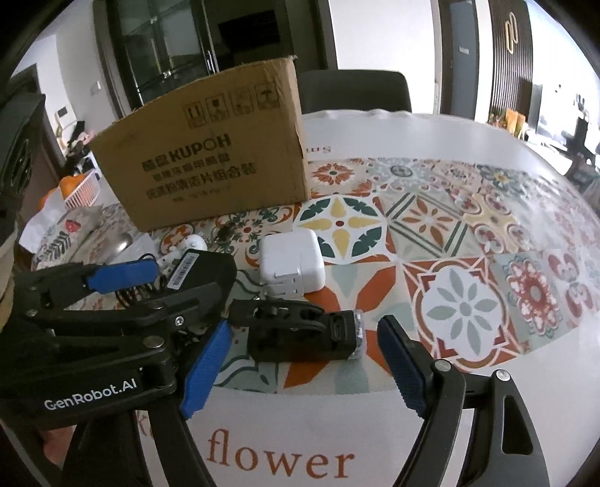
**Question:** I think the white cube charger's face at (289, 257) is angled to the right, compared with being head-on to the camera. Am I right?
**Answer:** no

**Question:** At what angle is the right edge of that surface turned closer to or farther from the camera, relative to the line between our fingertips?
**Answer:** closer by 4 degrees

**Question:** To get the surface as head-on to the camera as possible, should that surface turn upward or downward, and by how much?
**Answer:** turn it down by 41 degrees

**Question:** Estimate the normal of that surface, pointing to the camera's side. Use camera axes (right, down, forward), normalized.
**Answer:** x=-0.08, y=-0.69, z=-0.72

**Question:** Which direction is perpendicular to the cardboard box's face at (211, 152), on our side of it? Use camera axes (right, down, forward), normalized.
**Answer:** x=0.03, y=0.74, z=-0.67

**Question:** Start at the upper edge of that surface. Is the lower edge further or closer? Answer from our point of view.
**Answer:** further

